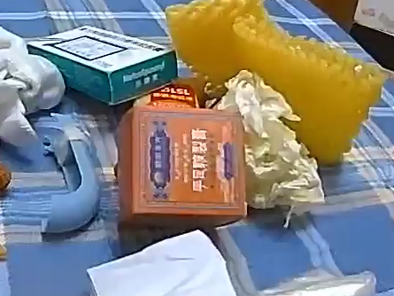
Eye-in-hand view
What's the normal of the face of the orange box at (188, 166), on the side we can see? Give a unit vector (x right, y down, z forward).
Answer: [0.24, -0.26, -0.94]
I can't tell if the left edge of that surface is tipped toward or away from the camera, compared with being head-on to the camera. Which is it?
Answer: toward
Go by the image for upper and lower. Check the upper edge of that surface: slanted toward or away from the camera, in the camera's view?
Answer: away
